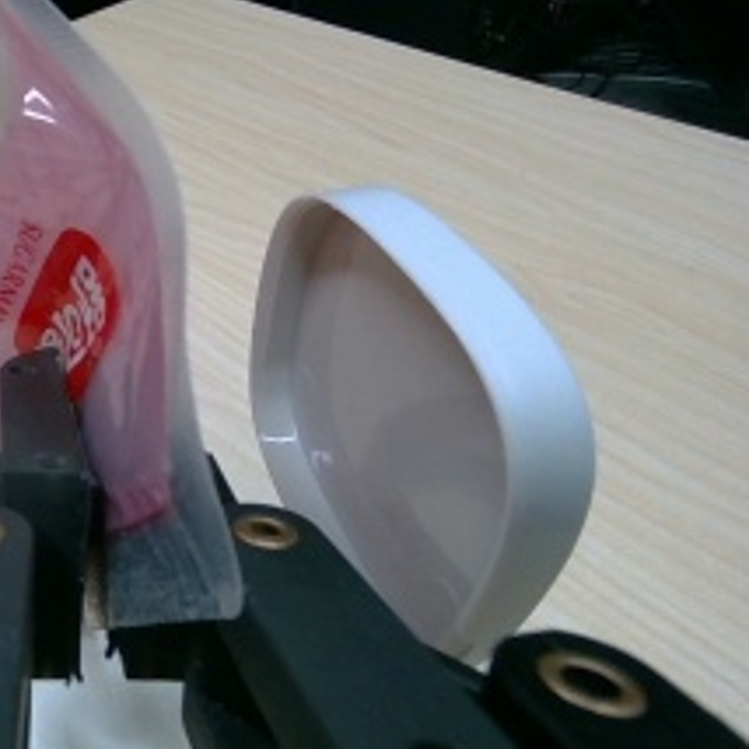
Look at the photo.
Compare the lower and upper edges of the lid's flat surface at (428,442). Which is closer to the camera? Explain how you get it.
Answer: Normal (right, down, forward): x=-0.90, y=0.17, z=-0.41
Result: upper
